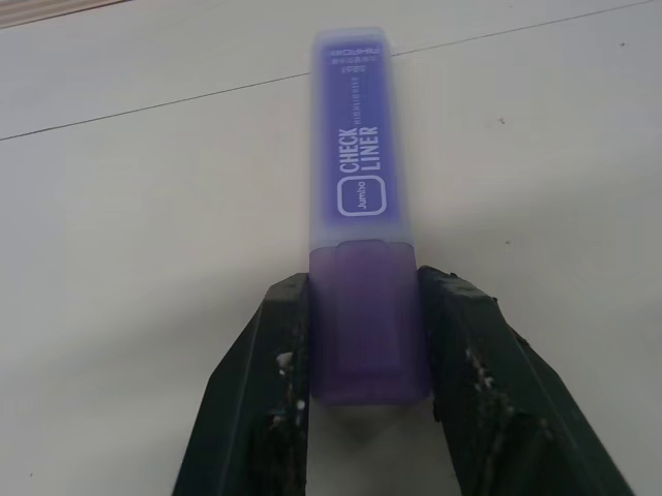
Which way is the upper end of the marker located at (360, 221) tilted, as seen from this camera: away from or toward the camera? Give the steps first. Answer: Ends: upper (348, 29); lower (371, 404)
Axis, lower to upper (right, down, forward): (-0.02, -0.89, 0.46)
Result: away
